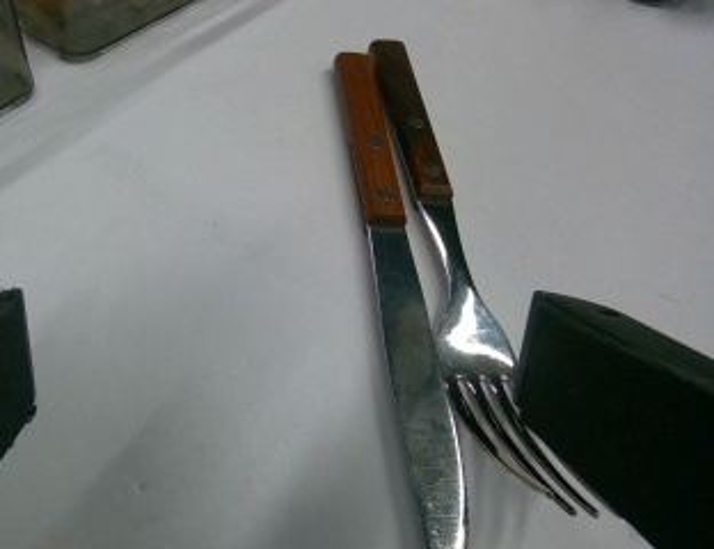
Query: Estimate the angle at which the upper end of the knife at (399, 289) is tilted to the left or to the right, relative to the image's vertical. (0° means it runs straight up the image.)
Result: 11° left.
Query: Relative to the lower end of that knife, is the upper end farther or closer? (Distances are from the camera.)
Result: Farther.
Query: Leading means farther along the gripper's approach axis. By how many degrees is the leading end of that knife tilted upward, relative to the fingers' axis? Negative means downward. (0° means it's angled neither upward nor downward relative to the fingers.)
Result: 39
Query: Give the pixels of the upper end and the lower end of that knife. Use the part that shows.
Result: (351, 50) and (449, 548)
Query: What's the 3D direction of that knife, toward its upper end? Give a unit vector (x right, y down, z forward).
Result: (-0.12, -0.83, 0.54)
